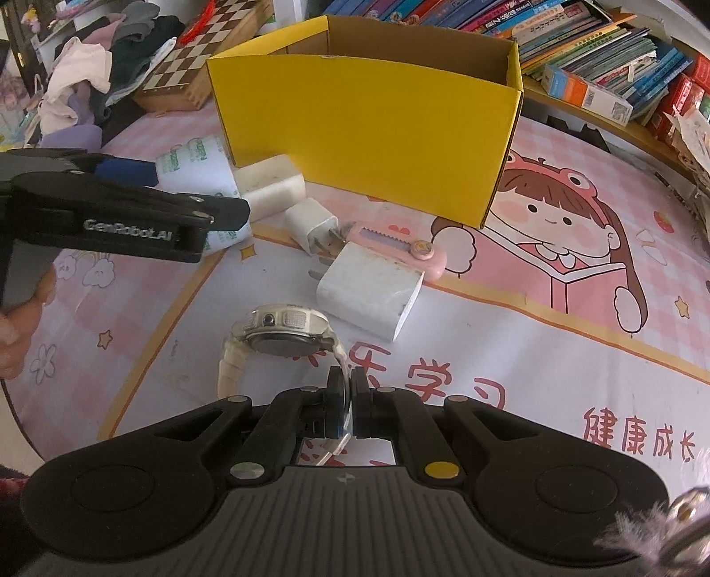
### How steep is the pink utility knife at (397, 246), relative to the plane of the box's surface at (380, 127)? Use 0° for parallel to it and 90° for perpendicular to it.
7°

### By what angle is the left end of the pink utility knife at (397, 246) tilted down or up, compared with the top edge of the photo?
up by 22°

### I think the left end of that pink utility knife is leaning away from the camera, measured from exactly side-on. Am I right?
yes

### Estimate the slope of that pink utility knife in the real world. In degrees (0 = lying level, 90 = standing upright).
3°

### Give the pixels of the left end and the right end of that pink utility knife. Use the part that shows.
(348, 228) and (446, 266)

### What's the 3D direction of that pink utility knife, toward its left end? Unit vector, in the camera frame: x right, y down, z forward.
[-0.86, -0.39, 0.33]

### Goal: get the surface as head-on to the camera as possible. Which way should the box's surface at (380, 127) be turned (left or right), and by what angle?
turn it right by 22°

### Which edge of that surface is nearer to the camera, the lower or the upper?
upper

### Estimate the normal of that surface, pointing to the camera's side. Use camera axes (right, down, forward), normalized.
[-0.40, 0.77, -0.51]

